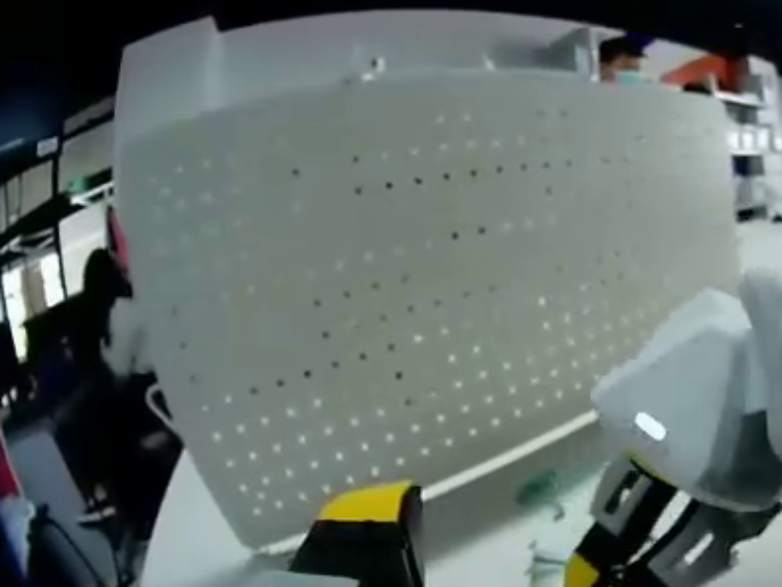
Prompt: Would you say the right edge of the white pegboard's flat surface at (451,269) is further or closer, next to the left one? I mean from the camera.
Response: further

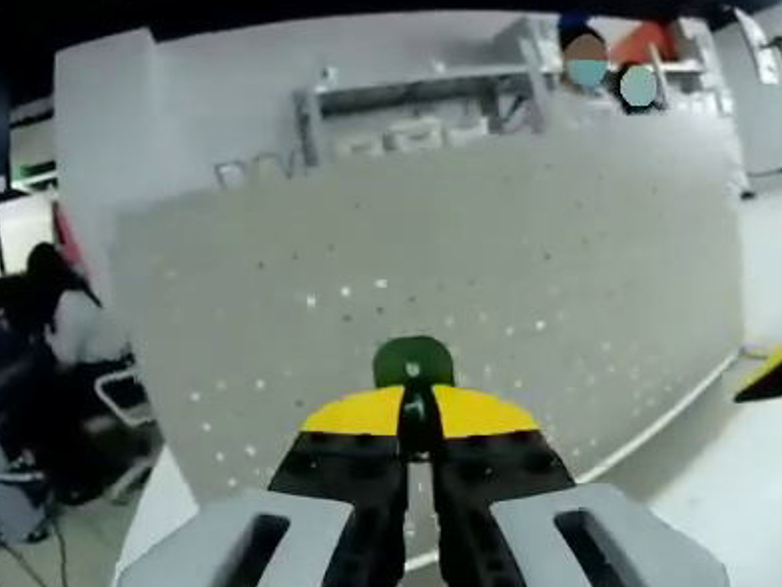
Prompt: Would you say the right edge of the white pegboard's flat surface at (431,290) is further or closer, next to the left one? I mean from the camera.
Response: further

